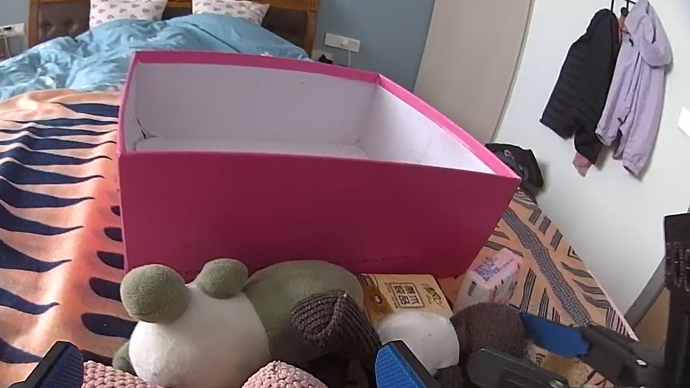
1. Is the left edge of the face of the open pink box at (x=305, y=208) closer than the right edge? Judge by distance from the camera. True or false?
True
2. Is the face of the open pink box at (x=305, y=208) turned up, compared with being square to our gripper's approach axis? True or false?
False
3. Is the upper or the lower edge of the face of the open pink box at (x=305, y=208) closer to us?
The upper edge
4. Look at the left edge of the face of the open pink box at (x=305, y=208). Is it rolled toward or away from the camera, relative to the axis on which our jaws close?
Toward the camera
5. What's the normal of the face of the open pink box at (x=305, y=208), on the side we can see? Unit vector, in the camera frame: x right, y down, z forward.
[0.42, 0.57, -0.71]
